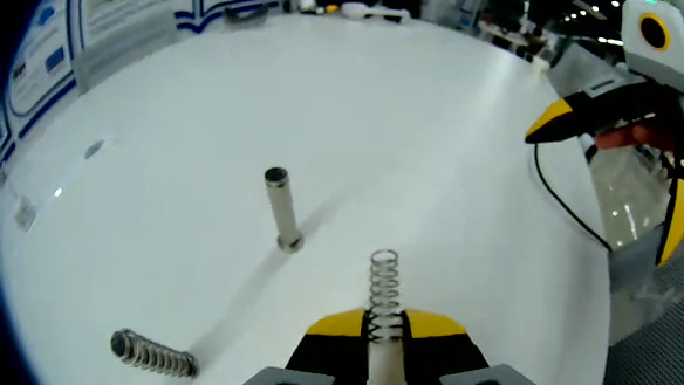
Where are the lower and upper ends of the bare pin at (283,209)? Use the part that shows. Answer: (293,251) and (274,167)
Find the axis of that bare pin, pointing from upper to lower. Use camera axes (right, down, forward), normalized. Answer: x=-0.05, y=0.67, z=0.74
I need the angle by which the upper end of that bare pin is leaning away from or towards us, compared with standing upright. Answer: 0 degrees
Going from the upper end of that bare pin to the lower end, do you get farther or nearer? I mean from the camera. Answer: Farther
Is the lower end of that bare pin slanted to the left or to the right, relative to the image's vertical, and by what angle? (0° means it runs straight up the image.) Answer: 12 degrees right
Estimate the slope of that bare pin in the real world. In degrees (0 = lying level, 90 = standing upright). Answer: 90 degrees
